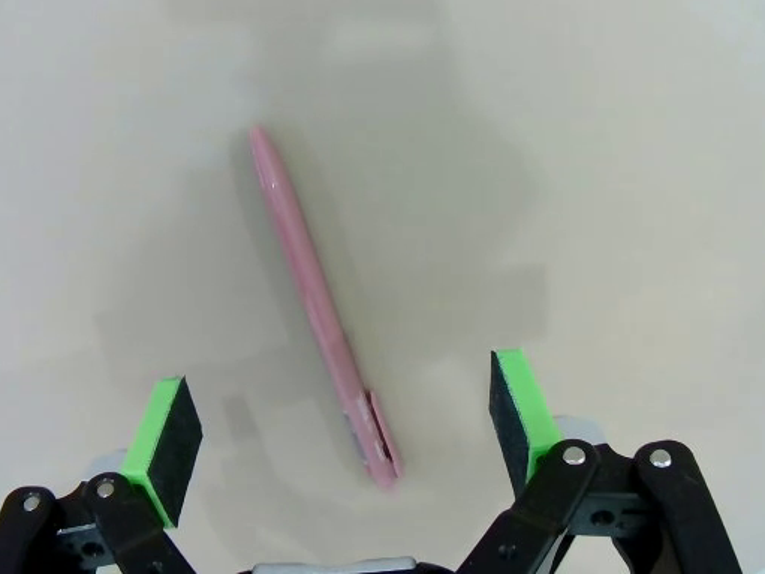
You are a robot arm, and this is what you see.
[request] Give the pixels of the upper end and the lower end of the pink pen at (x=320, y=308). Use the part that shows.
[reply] (x=253, y=128) and (x=391, y=486)
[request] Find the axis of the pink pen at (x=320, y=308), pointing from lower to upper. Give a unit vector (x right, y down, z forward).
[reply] x=-0.29, y=-0.87, z=-0.40
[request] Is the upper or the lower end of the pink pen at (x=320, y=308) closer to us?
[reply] The upper end.
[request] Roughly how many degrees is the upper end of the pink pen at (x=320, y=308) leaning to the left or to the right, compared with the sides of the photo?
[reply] 21 degrees to the left.
